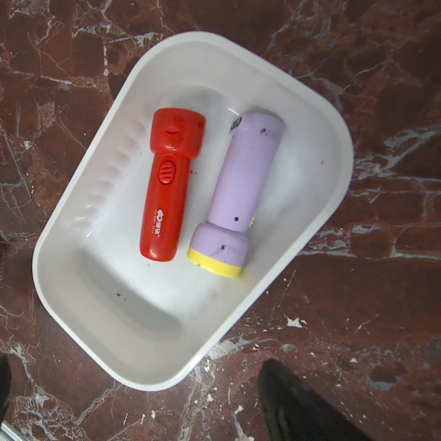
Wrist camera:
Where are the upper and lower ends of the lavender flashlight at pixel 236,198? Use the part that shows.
265,114 and 211,272

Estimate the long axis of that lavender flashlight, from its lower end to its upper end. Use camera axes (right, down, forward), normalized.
x=0.33, y=-0.94, z=0.04

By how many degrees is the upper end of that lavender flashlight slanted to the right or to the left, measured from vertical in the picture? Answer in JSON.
{"direction": "right", "degrees": 19}

